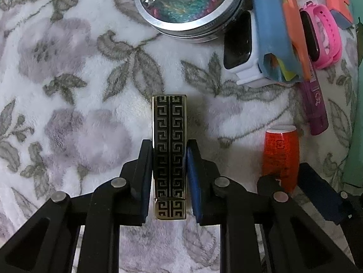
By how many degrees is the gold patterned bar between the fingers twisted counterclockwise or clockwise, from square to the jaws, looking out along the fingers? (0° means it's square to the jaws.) 1 degree counterclockwise
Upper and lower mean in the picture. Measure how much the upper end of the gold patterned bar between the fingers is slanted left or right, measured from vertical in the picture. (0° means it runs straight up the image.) 1 degree left
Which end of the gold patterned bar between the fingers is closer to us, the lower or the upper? Upper
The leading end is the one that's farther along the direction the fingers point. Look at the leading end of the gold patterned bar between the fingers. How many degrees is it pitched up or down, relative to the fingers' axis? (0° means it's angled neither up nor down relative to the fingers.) 69 degrees up
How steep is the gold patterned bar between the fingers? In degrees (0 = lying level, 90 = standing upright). 1 degree
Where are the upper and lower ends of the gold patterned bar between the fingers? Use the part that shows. (168,94) and (170,219)
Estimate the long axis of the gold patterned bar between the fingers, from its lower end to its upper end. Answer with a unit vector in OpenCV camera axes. x=-0.02, y=-0.99, z=-0.11
